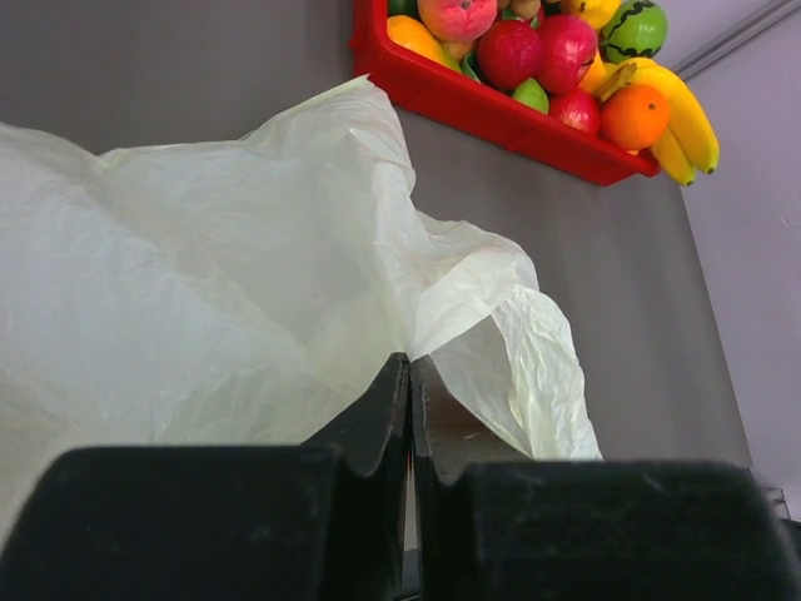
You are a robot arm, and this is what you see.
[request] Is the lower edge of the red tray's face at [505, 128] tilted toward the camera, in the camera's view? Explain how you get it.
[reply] Normal (right, down, forward): (-0.04, 0.98, -0.18)
Result: no
